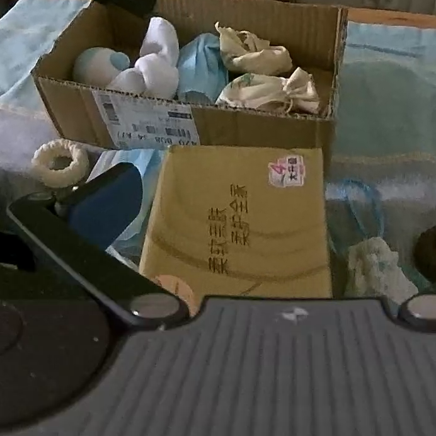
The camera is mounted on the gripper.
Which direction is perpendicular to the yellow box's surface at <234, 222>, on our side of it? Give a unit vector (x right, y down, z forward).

[-0.09, -0.59, -0.80]

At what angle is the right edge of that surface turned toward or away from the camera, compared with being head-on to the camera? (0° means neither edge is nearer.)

toward by 5°

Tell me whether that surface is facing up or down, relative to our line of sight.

up

